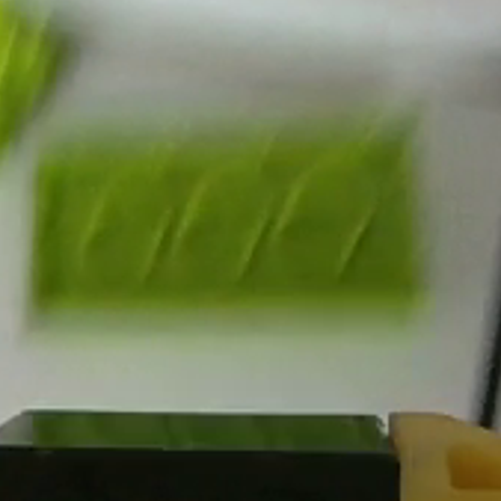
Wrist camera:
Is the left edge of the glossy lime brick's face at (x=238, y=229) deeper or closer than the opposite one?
deeper
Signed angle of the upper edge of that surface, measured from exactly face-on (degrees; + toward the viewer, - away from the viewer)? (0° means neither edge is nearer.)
-12
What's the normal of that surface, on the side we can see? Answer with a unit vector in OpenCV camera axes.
[-0.17, -0.19, -0.97]
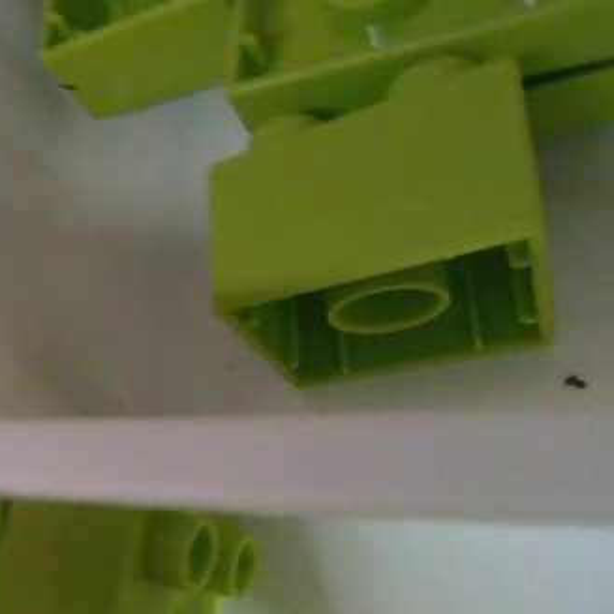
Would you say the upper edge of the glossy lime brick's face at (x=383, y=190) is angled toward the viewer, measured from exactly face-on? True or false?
false
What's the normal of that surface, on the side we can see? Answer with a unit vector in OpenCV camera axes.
[-0.28, -0.37, -0.88]
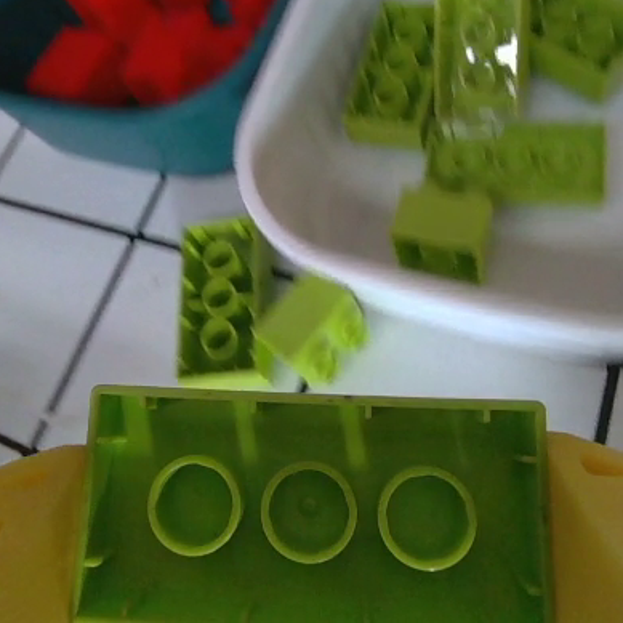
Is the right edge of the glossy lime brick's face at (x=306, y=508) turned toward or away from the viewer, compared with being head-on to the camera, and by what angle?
toward the viewer by 1°
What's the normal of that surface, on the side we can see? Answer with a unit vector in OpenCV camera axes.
[-0.01, -0.15, -0.99]
